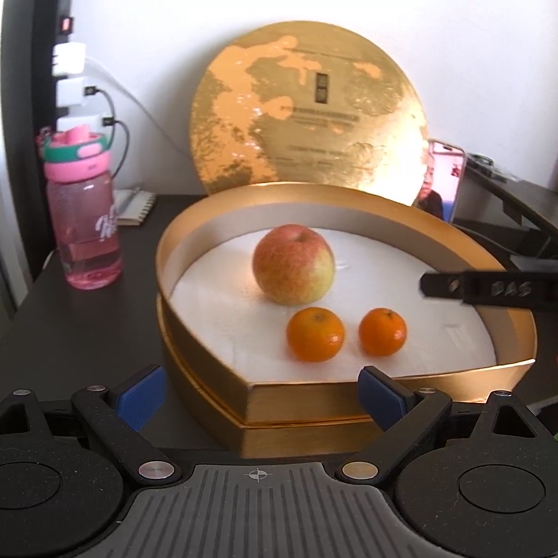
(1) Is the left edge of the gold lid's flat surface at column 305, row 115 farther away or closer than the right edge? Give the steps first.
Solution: Normal (right, down, forward): (0.15, 0.25, -0.96)
Result: closer
